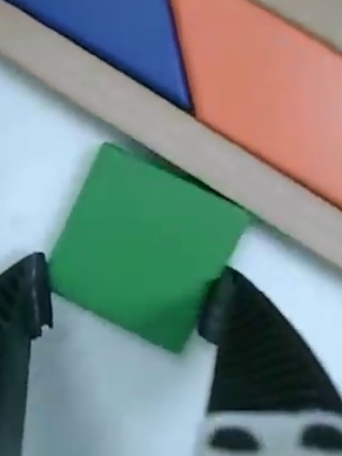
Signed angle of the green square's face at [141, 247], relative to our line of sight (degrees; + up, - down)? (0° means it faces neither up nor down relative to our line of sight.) -14
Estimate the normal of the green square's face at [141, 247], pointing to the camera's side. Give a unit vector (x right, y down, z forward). [-0.02, 0.20, -0.98]
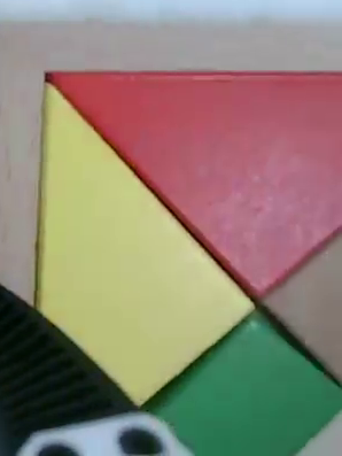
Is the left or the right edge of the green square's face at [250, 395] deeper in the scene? The right edge.
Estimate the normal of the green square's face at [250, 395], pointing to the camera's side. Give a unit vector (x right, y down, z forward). [0.39, 0.23, -0.89]
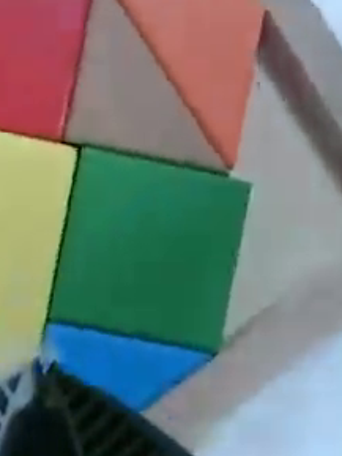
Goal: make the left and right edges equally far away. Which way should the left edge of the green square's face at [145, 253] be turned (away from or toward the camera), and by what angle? Turn it away from the camera by 13°.
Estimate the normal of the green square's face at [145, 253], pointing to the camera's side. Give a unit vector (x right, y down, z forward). [0.26, -0.04, -0.96]
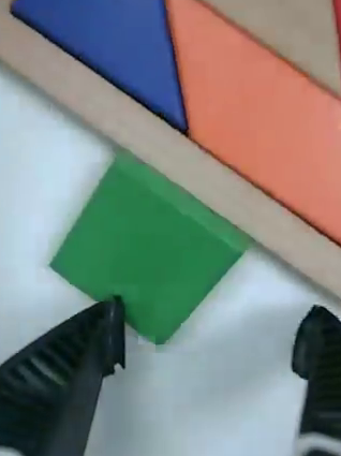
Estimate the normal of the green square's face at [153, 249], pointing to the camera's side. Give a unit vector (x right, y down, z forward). [-0.06, 0.28, -0.96]
